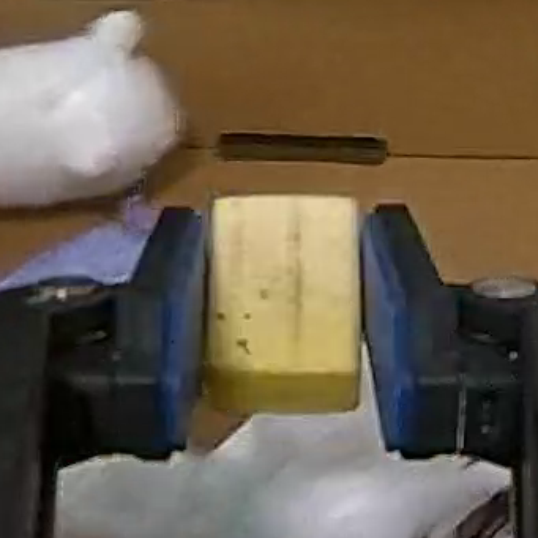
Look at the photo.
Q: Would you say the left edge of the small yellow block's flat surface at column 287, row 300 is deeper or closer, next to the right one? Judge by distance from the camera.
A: deeper
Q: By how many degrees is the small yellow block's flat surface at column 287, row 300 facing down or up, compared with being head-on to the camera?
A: 22° up
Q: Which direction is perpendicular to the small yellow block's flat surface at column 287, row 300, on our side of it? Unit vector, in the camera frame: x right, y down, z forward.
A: (-0.16, -0.39, -0.91)
